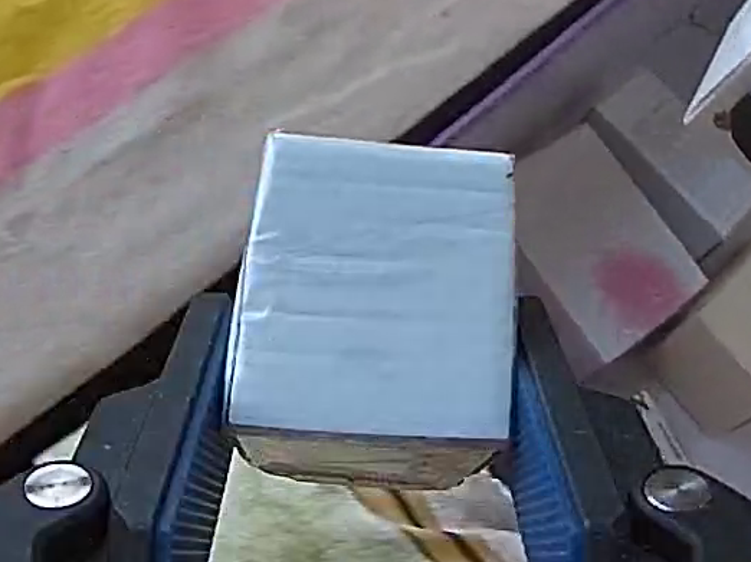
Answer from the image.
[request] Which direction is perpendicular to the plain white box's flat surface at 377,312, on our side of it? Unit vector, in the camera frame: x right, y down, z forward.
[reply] [0.10, -0.25, -0.96]
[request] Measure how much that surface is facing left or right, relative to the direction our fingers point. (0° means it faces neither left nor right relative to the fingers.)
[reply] right by 6 degrees
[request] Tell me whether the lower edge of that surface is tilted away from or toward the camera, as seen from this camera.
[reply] toward
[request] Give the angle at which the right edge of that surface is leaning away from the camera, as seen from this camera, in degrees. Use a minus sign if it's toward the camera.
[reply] 6
